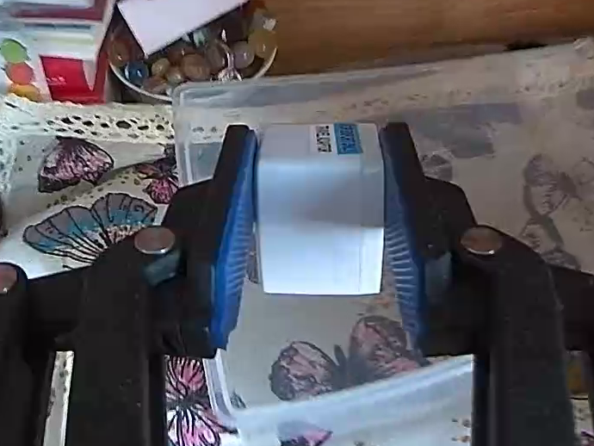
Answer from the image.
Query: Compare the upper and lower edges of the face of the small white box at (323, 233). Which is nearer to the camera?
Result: The upper edge
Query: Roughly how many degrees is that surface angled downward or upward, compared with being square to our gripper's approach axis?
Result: 0°
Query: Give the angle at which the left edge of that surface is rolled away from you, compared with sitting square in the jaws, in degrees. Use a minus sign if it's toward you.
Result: -4
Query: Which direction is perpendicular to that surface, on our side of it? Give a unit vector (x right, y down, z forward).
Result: (0.05, 0.63, -0.78)
